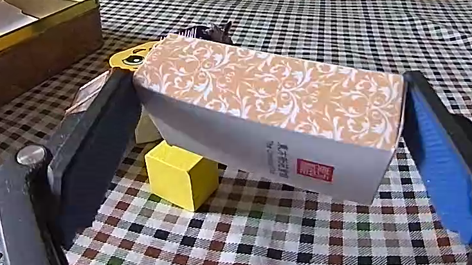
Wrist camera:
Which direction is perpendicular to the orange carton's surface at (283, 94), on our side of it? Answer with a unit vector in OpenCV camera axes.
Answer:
x=-0.12, y=-0.49, z=-0.86
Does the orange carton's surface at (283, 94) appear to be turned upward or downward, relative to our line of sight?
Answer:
Upward.
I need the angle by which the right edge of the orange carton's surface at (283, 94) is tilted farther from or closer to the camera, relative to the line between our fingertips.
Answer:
4° closer to the camera.
